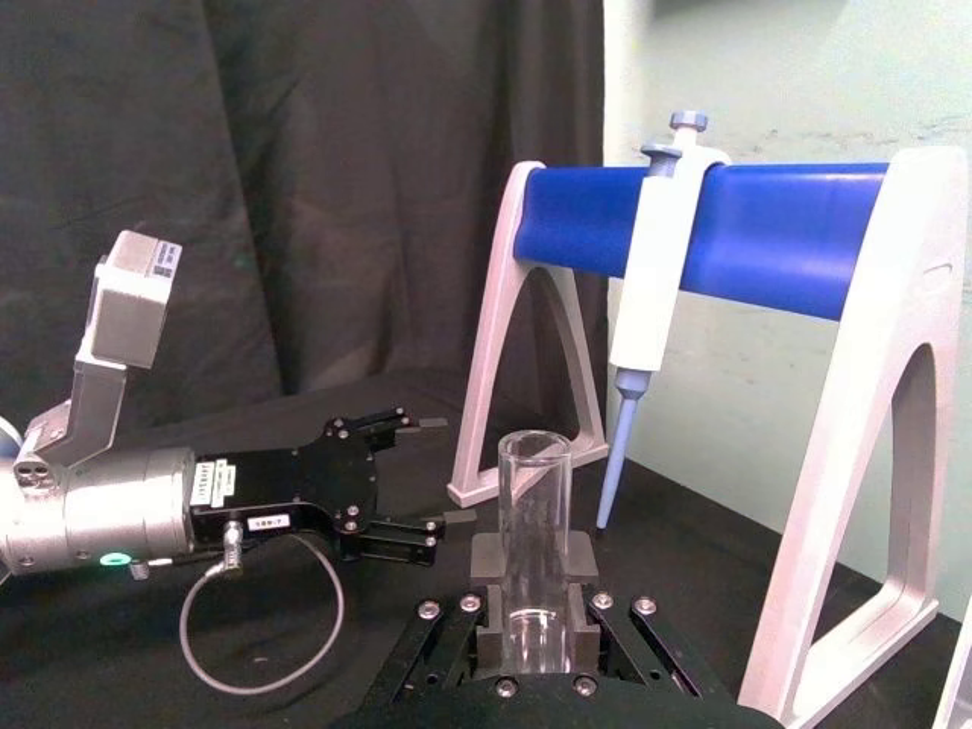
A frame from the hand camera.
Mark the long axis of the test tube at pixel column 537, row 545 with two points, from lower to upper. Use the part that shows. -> column 534, row 673 and column 538, row 430
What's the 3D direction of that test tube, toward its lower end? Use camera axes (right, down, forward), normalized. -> [0.00, 0.98, 0.21]
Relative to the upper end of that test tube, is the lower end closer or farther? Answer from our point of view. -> farther
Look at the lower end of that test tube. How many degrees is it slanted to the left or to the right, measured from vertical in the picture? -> to the left by 1 degree
